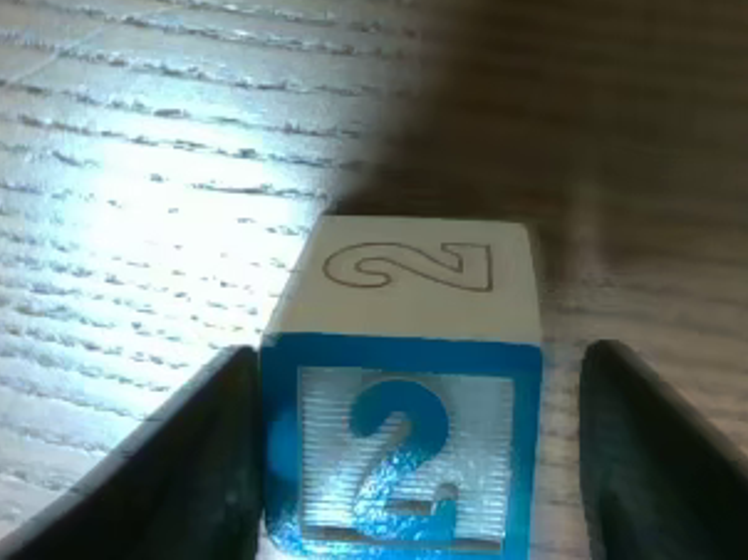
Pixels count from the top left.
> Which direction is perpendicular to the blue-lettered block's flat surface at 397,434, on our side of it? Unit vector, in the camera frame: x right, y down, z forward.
(-0.09, 0.41, -0.91)
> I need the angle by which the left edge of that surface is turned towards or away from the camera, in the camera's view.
Away by 4 degrees.
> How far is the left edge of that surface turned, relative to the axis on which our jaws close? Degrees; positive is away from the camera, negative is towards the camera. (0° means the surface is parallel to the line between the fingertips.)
2
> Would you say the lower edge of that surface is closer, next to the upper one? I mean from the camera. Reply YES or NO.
NO
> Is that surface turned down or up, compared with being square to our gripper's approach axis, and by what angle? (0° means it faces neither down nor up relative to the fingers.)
Up by 12 degrees.
